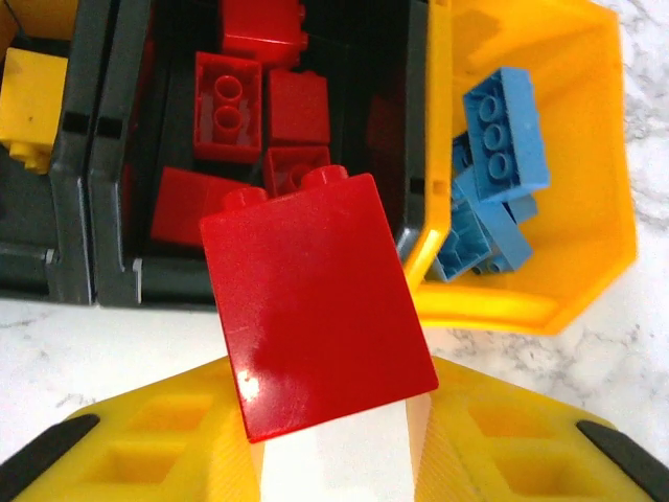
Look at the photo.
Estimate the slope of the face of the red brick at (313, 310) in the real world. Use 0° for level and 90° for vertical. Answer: 19 degrees
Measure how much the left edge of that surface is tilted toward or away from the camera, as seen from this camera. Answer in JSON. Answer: {"direction": "away", "degrees": 3}
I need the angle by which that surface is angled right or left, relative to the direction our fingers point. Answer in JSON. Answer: {"direction": "right", "degrees": 1}
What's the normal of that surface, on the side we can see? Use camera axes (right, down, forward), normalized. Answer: x=0.01, y=-0.13, z=-0.99
